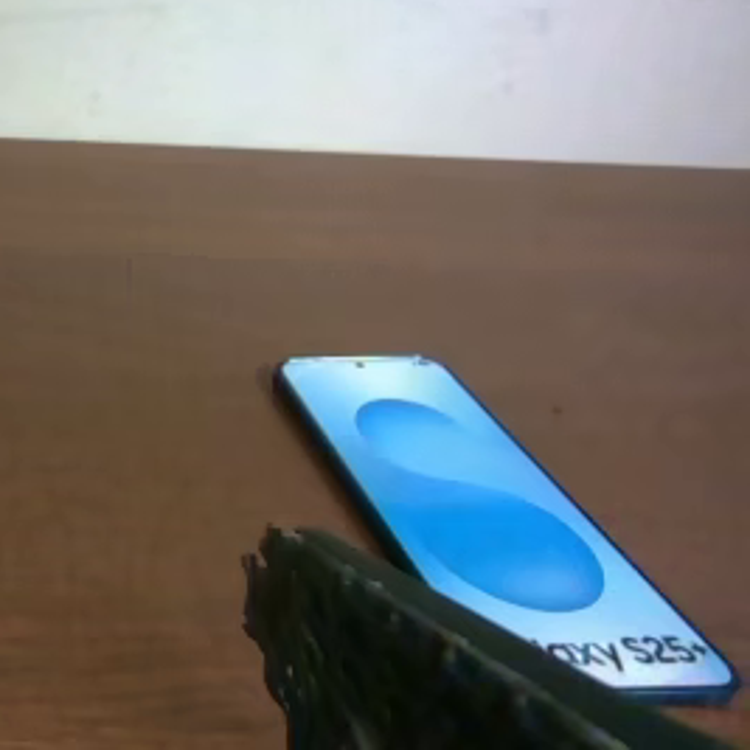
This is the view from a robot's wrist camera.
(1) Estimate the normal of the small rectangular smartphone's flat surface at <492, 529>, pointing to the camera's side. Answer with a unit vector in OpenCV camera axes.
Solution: [0.28, -0.79, -0.54]
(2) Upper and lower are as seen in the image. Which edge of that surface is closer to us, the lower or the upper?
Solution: lower
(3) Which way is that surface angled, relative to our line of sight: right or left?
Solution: right
